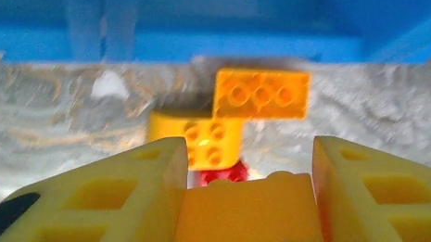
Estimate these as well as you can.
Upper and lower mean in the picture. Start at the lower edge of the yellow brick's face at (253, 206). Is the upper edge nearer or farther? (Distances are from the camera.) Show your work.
Normal (right, down, forward): [-0.38, -0.75, -0.54]
Result: farther
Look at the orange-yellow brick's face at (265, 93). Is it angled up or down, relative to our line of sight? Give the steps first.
Normal (right, down, forward): [0.25, 0.36, -0.90]
Result: down
